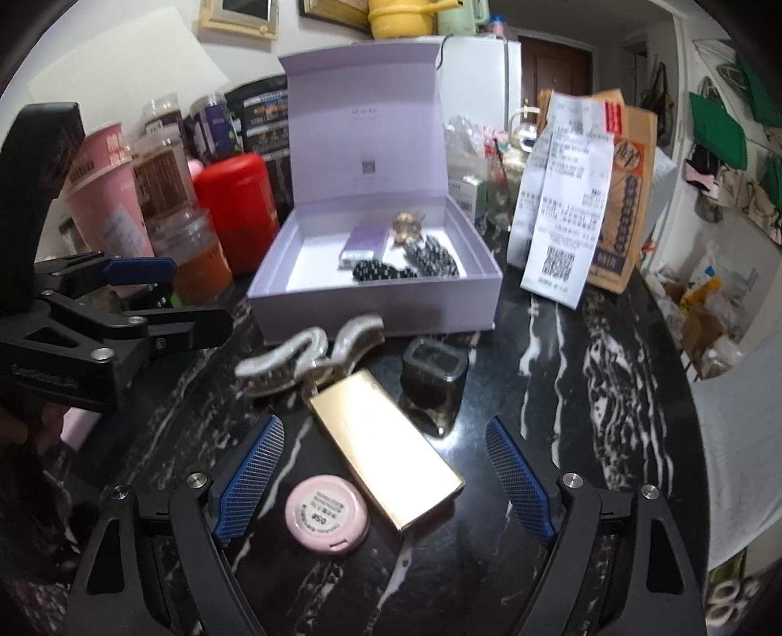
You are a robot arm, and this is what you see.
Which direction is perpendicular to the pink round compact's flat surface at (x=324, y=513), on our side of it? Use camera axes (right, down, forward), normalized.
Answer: (-0.05, -0.76, -0.65)
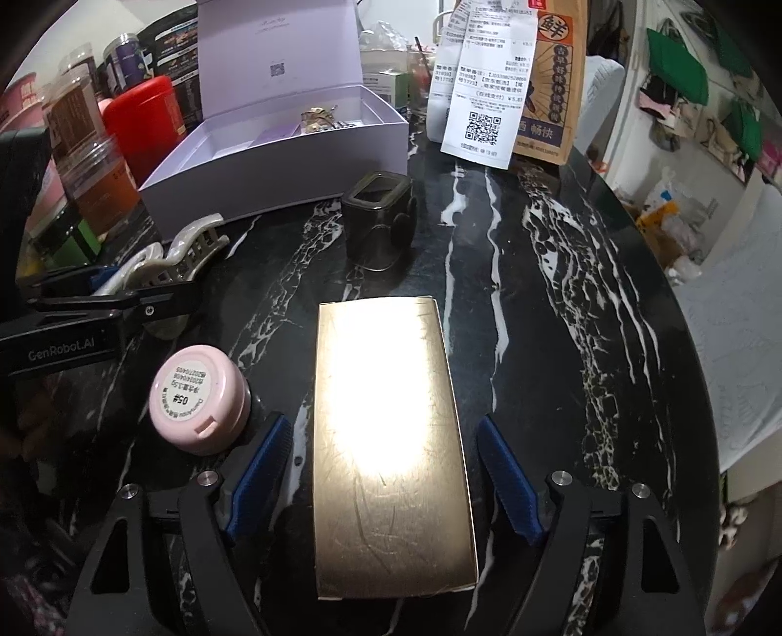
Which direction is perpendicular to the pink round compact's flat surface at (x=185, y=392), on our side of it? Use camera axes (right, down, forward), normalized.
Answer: (0.01, -0.61, -0.79)
